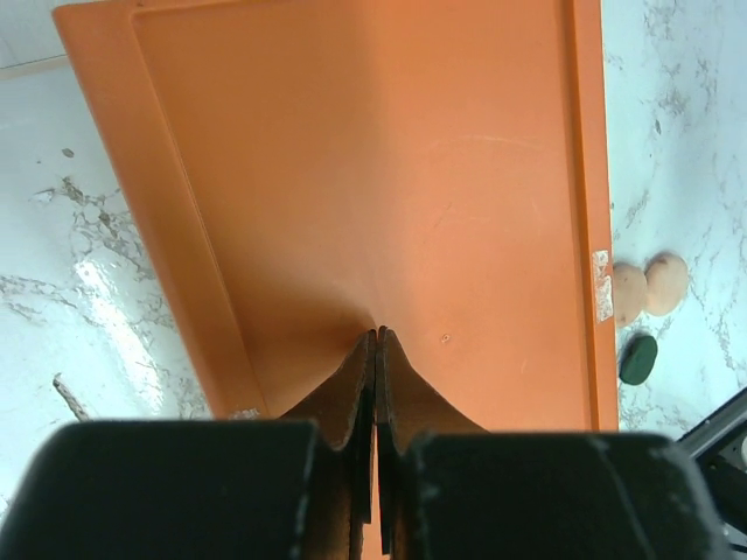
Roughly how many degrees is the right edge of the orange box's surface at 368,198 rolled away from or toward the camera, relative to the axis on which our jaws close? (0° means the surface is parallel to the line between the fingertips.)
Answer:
Away by 26 degrees.
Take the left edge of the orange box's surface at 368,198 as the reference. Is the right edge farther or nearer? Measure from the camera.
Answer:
Farther.
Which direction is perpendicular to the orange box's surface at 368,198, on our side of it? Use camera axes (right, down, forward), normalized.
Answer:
x=0.43, y=0.22, z=-0.88
